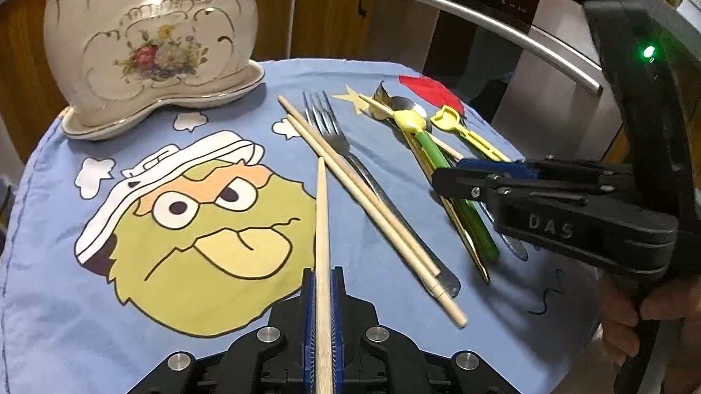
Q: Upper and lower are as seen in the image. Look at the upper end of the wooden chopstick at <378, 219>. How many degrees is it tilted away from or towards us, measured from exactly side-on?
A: 32° away from us
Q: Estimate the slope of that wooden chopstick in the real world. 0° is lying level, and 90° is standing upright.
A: 2°
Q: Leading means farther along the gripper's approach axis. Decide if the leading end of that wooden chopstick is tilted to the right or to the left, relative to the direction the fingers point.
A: to the left
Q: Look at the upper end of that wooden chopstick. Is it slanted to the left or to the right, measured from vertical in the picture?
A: to the left
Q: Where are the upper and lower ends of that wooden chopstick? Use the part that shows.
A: <288, 114> and <464, 326>
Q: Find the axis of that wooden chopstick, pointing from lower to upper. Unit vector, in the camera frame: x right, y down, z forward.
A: [-0.54, -0.65, 0.53]
